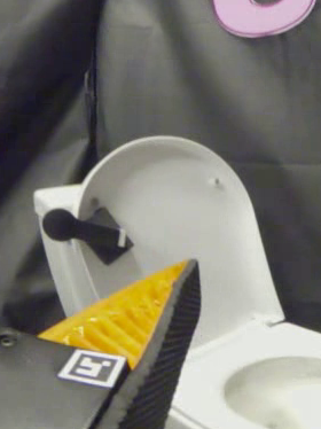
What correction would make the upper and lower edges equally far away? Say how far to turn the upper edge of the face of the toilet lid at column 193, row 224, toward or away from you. Turn it 2 degrees away from me.
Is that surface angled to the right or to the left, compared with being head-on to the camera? To the right.
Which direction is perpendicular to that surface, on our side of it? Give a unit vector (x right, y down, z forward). x=0.56, y=0.02, z=-0.83
